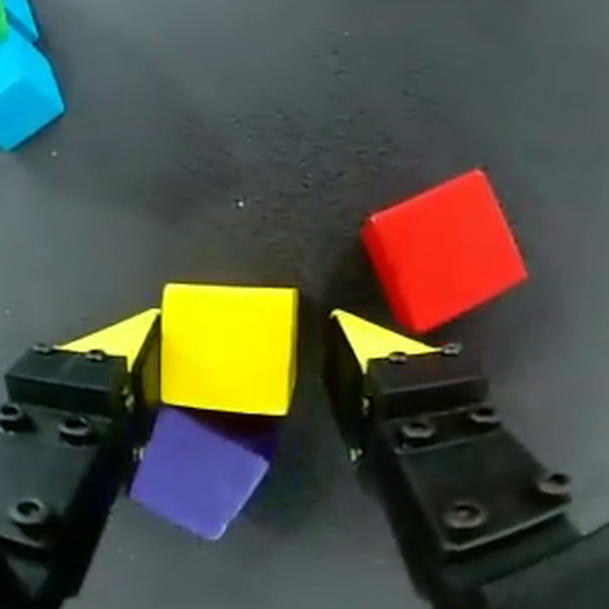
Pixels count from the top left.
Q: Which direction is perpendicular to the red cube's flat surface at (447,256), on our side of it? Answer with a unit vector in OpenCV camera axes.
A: x=-0.05, y=0.03, z=-1.00
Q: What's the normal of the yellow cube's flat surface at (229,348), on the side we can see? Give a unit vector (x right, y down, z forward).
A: x=-0.05, y=0.03, z=-1.00
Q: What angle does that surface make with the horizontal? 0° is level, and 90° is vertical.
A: 0 deg
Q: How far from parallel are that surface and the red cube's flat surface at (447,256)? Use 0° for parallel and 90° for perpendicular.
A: 0 deg
